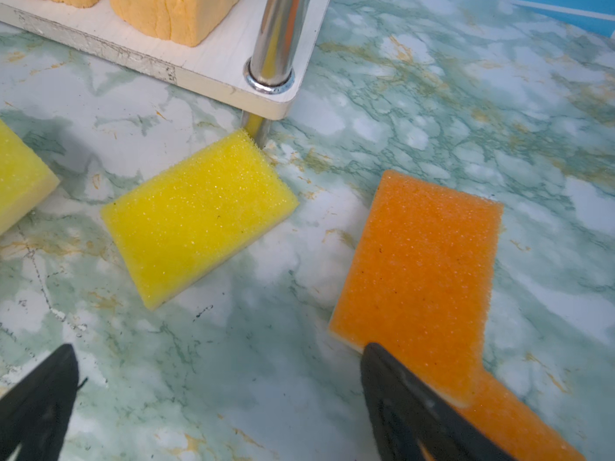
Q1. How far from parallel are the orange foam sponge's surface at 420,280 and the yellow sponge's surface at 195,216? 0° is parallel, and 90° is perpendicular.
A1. 17 degrees

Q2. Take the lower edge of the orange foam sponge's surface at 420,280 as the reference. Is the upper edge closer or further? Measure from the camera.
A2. further

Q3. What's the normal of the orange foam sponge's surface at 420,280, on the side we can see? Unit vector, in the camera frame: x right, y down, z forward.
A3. (0.05, -0.45, -0.89)

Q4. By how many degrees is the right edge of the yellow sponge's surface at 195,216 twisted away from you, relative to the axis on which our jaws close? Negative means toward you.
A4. 2

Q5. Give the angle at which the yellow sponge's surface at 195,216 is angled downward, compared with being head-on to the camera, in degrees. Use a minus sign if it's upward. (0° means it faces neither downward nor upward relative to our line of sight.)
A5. -20

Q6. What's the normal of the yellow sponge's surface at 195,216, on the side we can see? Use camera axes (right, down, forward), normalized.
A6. (0.30, -0.31, -0.90)

